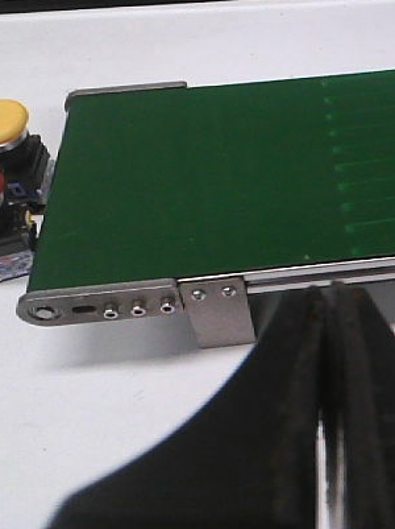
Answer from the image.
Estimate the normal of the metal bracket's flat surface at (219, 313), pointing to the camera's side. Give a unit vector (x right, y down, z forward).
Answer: (-0.02, 0.82, -0.57)
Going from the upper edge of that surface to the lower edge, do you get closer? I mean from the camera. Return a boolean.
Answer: False
